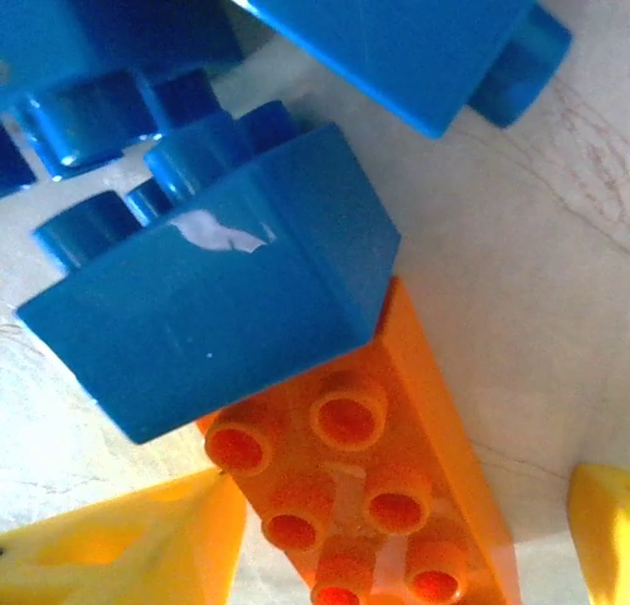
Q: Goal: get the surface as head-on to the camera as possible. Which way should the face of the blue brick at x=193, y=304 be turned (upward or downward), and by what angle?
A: Turn it 28 deg up.
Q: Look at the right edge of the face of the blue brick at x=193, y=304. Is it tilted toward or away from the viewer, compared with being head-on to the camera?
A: Toward.
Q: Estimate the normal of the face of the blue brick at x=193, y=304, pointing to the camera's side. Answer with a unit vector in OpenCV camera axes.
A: x=-0.21, y=0.42, z=-0.88
